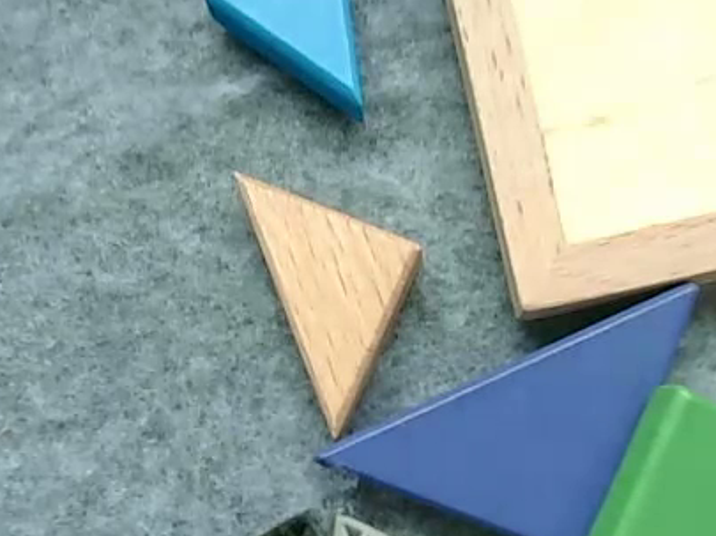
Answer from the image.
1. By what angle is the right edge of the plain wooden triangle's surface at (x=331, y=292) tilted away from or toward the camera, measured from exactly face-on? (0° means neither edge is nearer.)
Toward by 4 deg.
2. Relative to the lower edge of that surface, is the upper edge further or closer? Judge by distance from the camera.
Further.
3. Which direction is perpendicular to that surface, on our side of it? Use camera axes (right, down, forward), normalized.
(-0.04, -0.23, -0.97)
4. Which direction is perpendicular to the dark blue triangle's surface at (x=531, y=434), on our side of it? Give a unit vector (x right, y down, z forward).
(-0.07, -0.25, -0.96)
